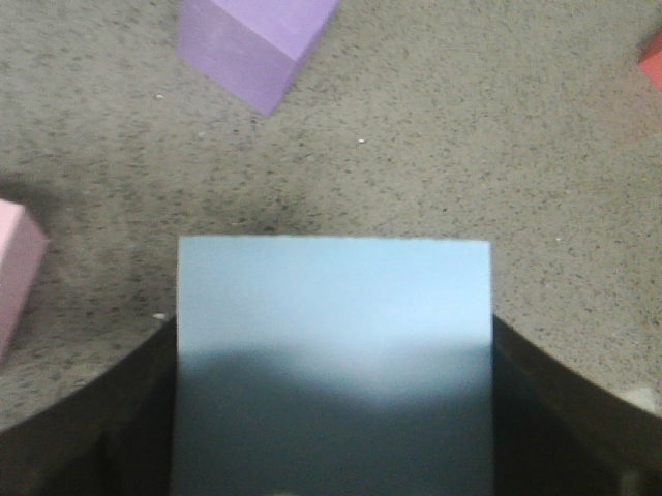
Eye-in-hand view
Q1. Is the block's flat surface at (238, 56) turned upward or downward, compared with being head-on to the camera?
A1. Downward.

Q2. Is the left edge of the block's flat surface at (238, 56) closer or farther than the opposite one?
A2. Farther.

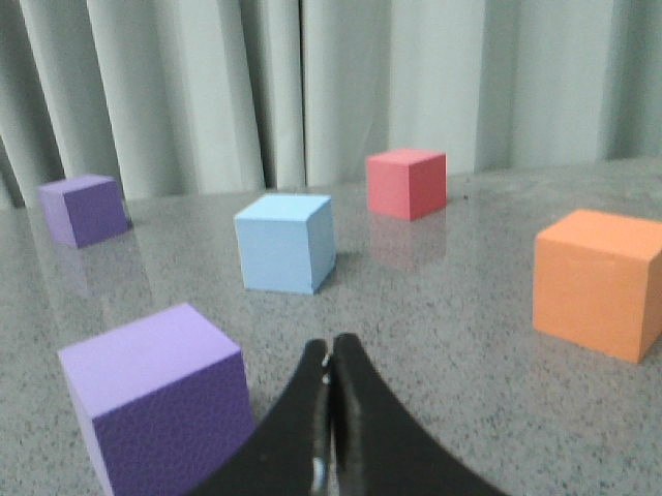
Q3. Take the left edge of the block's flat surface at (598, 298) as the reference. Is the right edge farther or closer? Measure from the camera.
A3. Closer.

